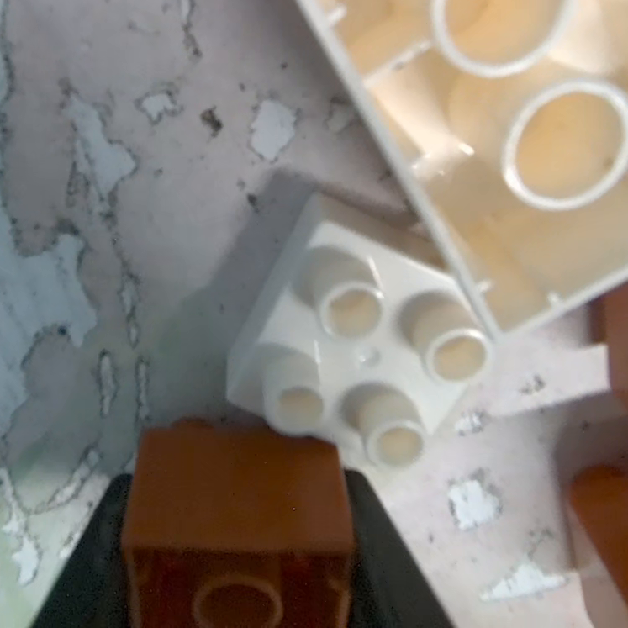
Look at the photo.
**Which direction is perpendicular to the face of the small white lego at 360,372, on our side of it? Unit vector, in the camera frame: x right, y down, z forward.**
(0.06, 0.57, -0.82)

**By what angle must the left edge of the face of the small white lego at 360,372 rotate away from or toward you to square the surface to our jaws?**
turn it toward me by 4 degrees

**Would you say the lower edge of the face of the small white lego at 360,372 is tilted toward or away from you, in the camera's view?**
away from me

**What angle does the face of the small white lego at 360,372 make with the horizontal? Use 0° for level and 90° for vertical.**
3 degrees

